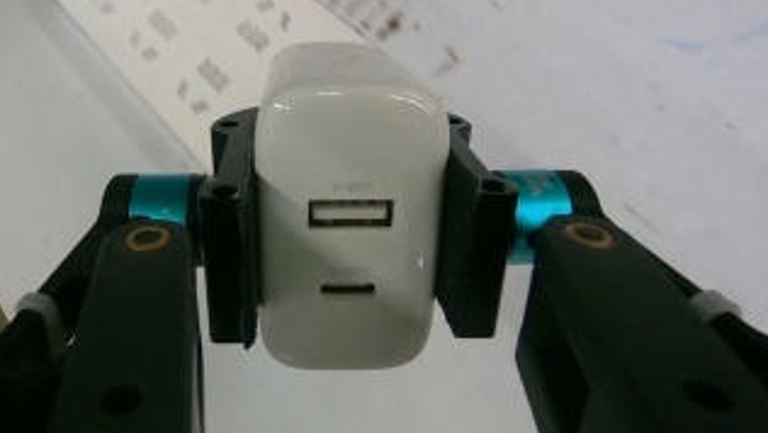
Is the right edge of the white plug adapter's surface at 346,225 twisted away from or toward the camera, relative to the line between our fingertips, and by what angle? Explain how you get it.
Normal (right, down, forward): (0.17, 0.37, -0.91)
Line between the fingertips: (0.98, -0.01, 0.19)
Result: 1 deg toward the camera
